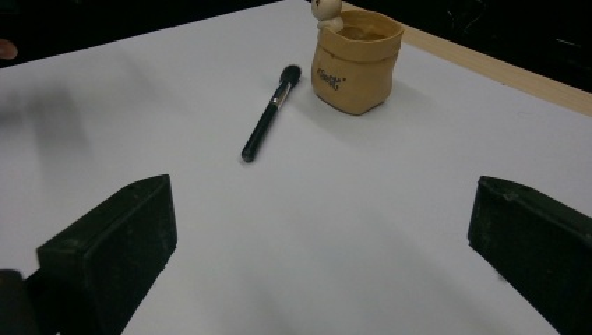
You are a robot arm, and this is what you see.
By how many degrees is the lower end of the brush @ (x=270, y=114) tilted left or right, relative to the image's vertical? Left by 29°
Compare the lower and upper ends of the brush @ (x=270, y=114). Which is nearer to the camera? Lower
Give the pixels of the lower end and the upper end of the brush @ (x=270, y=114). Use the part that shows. (x=244, y=160) and (x=296, y=65)
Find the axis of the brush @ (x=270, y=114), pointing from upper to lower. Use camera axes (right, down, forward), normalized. [-0.26, 0.70, -0.66]
